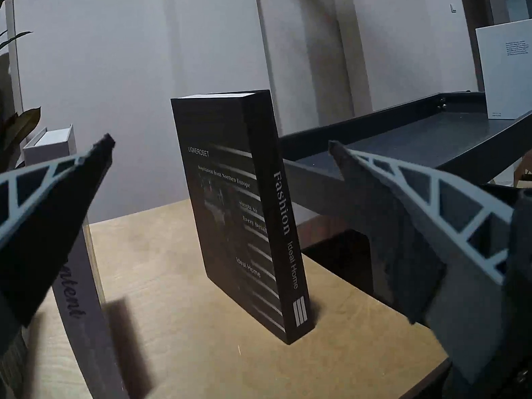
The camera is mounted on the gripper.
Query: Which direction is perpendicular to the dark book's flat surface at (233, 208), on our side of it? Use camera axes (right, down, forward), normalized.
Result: x=-0.78, y=0.36, z=-0.51
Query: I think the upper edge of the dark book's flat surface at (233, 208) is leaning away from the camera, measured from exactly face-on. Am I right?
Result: Nope
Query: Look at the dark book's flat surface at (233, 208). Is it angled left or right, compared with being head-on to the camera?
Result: Left
